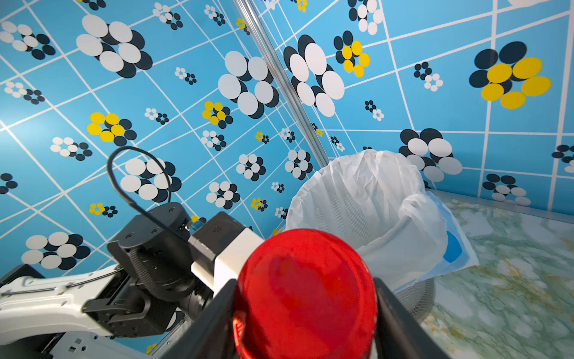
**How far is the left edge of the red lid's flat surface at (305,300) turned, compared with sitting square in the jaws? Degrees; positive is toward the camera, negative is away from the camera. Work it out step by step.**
Normal (right, down, forward): (-0.12, -0.57, -0.81)
Line between the fingertips: (1.00, 0.01, -0.06)
Result: -5

